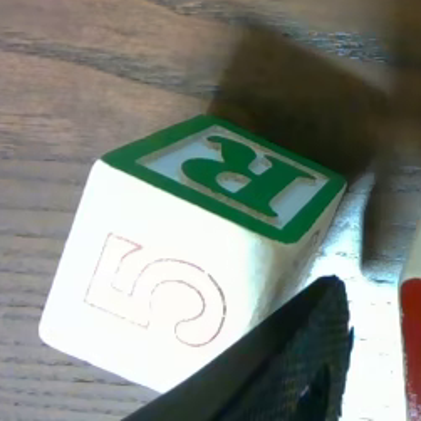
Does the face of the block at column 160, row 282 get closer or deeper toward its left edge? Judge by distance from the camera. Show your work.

Normal (right, down, forward): (-0.44, 0.34, -0.83)
Result: Deeper.

